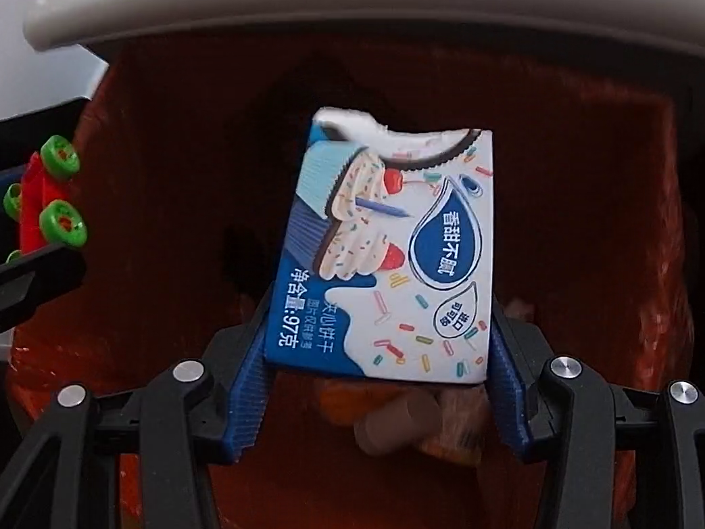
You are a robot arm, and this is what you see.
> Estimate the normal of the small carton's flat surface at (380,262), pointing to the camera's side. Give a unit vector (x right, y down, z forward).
(-0.12, -0.29, -0.95)
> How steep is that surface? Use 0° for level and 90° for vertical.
10°
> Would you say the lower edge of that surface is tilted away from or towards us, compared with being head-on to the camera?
towards
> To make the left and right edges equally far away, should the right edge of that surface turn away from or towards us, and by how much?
turn it 4° away from us
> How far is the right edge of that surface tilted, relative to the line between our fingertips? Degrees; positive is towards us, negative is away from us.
4
